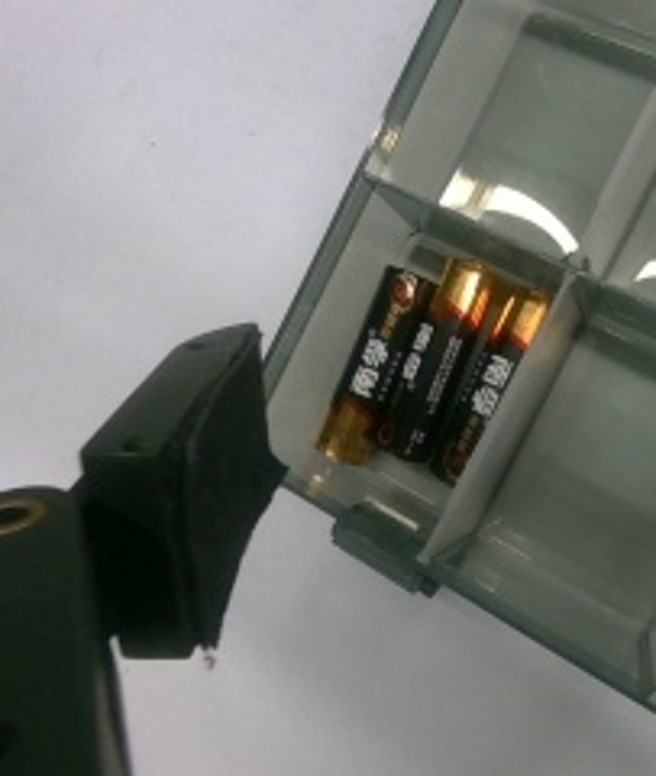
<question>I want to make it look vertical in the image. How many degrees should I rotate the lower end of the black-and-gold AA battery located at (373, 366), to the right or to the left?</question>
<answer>turn it right by 22 degrees</answer>
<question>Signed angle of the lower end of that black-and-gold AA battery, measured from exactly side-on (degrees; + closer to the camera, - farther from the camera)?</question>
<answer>-4</answer>
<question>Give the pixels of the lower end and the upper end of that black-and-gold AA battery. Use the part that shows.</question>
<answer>(337, 458) and (410, 273)</answer>
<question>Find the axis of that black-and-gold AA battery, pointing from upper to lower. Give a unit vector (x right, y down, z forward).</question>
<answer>[-0.36, 0.92, 0.12]</answer>
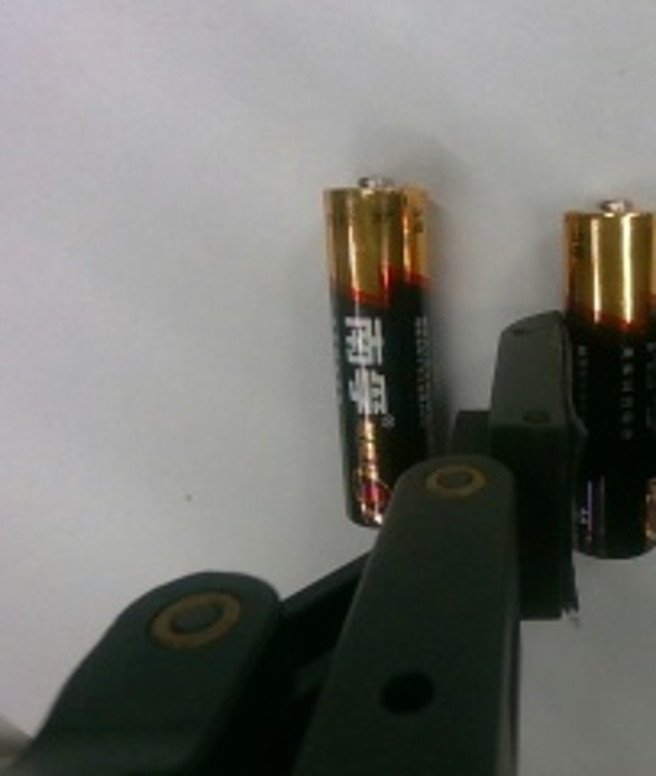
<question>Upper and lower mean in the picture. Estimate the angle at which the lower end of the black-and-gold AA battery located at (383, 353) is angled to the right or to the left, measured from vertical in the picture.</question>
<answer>right by 2 degrees</answer>
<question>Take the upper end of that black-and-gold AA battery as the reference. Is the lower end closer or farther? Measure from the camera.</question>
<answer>farther</answer>
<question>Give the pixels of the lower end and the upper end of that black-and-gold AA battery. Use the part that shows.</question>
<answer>(388, 524) and (378, 179)</answer>
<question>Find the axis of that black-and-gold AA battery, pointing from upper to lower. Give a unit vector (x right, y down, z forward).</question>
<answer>[0.05, 0.97, 0.25]</answer>
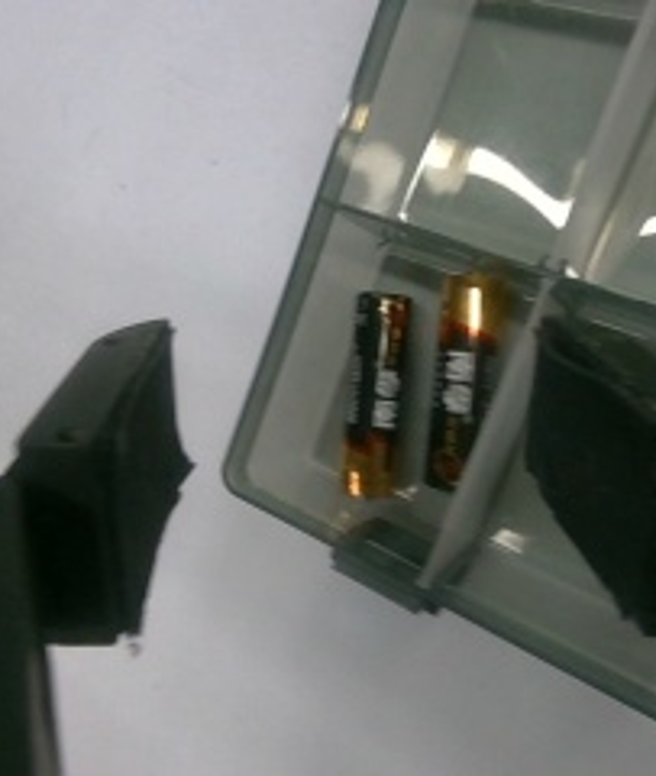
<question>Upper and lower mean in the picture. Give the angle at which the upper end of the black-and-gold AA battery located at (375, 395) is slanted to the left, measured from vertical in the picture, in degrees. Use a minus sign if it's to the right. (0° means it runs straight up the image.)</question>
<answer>-4</answer>
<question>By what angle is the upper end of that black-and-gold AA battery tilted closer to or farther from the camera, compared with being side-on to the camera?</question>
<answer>closer by 6 degrees</answer>
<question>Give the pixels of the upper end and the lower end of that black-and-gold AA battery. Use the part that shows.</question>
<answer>(382, 293) and (367, 497)</answer>
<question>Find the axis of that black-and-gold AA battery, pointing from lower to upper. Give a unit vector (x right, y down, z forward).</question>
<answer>[0.07, -0.99, -0.09]</answer>
